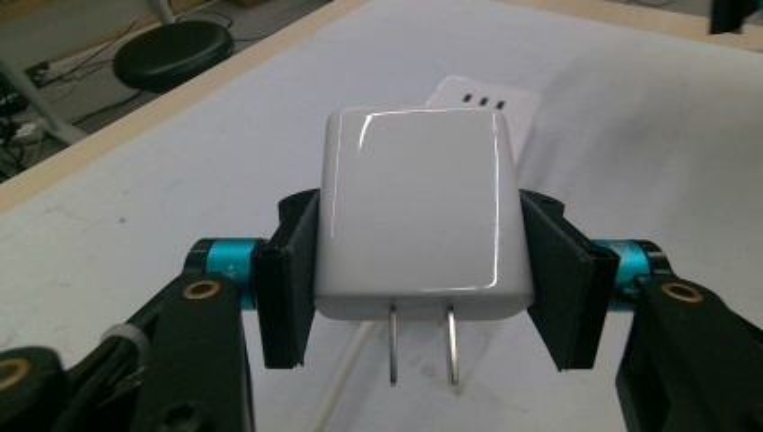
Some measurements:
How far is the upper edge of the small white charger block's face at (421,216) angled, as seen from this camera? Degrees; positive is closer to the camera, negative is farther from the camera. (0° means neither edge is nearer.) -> -26
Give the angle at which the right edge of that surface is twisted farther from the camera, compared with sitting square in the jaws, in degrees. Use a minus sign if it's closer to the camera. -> -2
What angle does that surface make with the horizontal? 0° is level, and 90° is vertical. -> 16 deg
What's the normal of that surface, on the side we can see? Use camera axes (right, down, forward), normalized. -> [-0.04, -0.43, -0.90]
